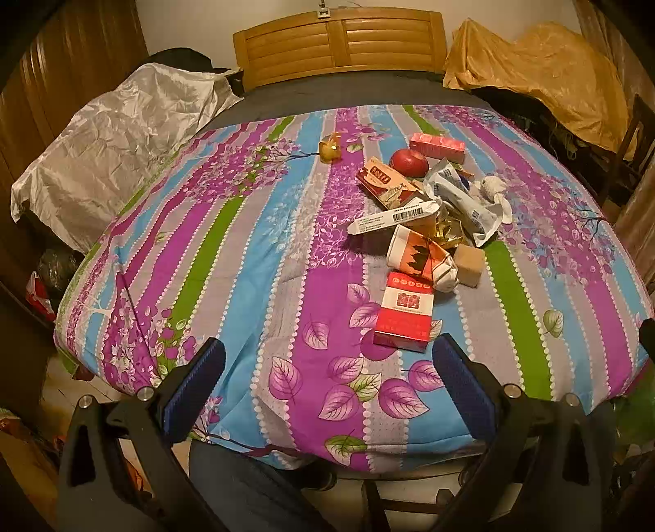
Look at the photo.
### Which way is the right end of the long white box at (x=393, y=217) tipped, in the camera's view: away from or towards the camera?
Towards the camera

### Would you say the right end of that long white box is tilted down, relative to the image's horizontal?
No

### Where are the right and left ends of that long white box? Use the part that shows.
(x=440, y=205) and (x=347, y=230)

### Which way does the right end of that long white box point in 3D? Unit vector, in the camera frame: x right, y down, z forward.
x=0.85, y=-0.19, z=-0.49

